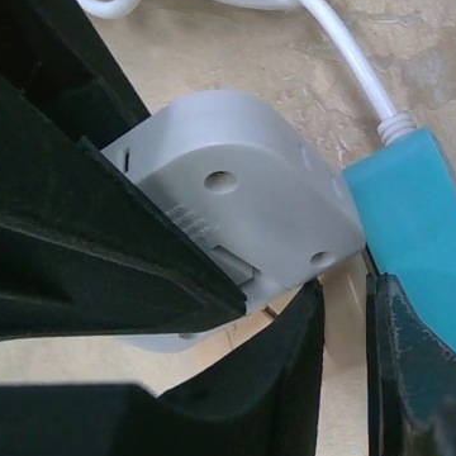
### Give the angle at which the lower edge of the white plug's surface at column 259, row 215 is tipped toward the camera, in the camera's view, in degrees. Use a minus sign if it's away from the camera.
-48

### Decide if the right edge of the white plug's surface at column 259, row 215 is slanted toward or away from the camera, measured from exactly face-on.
away

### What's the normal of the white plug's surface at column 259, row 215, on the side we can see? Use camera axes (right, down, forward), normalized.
(0.10, 0.75, -0.66)

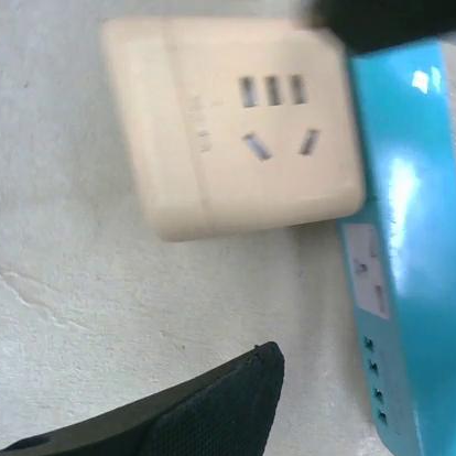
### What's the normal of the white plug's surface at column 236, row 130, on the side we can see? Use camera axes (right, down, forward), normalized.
(0.01, 0.00, -1.00)

